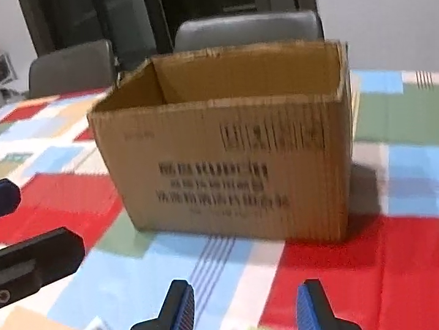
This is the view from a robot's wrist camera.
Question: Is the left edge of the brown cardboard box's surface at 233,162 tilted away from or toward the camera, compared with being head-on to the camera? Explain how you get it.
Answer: Normal (right, down, forward): x=-0.31, y=0.59, z=-0.74
Result: Away

